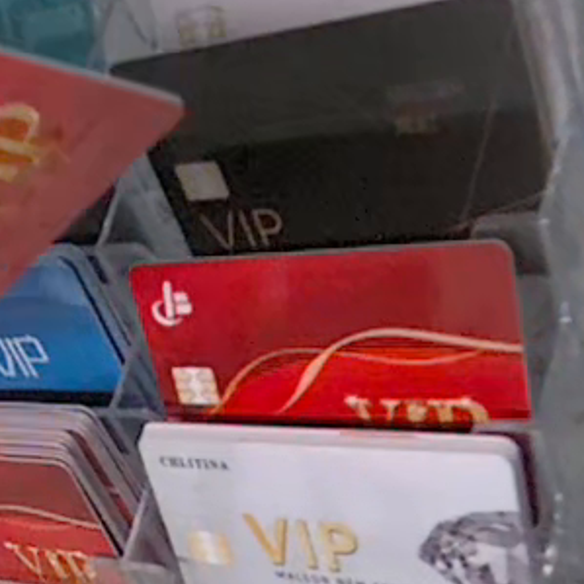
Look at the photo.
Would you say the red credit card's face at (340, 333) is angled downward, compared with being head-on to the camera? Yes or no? yes
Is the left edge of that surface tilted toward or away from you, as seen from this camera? away
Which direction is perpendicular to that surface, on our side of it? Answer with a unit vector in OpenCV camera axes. [-0.48, 0.44, -0.76]
